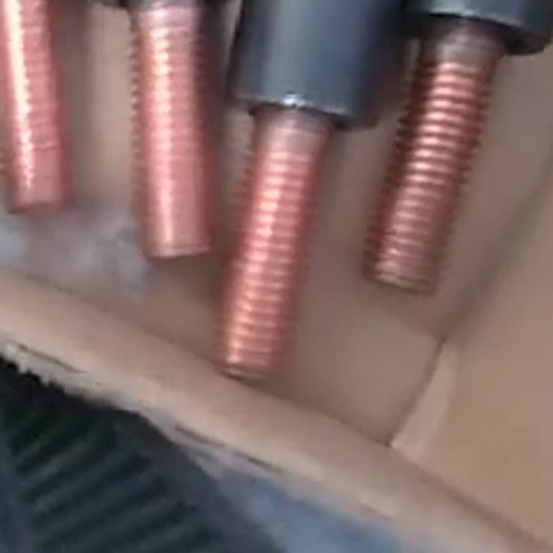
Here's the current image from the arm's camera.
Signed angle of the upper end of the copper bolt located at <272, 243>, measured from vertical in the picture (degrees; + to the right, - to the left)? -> 11
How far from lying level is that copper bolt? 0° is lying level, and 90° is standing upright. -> 6°
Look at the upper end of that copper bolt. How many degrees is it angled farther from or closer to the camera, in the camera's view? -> closer by 4°
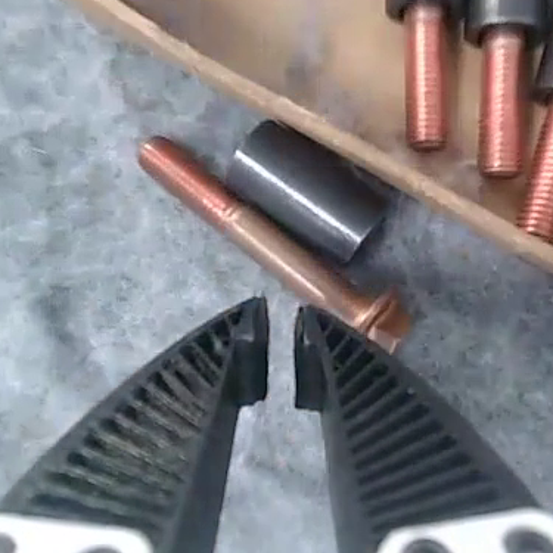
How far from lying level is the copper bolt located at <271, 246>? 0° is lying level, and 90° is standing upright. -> 1°
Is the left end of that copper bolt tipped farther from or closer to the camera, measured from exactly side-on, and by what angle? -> farther by 15°
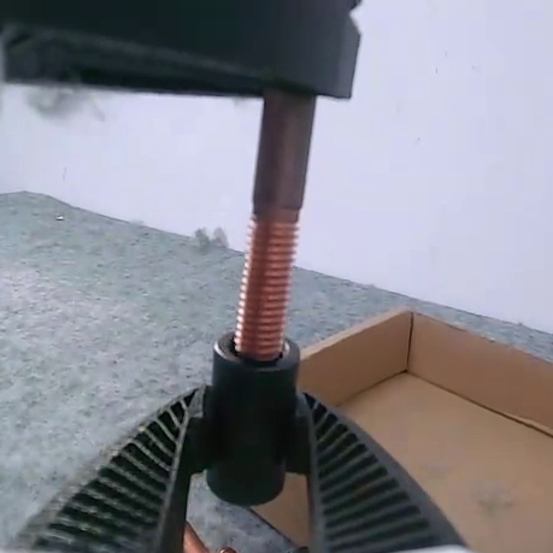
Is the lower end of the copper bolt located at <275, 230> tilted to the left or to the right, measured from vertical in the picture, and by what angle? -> left by 7°
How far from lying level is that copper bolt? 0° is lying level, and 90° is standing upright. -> 81°
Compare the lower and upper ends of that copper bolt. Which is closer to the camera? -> upper
